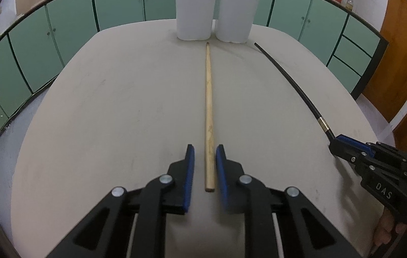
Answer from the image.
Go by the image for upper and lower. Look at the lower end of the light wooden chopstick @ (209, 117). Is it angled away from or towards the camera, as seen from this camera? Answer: Towards the camera.
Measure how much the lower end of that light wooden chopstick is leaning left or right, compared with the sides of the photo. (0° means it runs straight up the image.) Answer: 1 degree right.
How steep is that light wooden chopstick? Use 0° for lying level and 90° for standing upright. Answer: 0 degrees.
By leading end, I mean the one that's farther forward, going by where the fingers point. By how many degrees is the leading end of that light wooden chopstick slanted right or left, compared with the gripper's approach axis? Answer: 1 degree right.
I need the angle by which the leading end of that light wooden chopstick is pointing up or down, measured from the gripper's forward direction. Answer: 34 degrees up.
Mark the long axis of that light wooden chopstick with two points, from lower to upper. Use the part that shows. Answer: (209, 192) and (207, 42)
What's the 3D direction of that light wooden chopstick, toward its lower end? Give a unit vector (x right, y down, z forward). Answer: (-0.01, 0.82, -0.57)
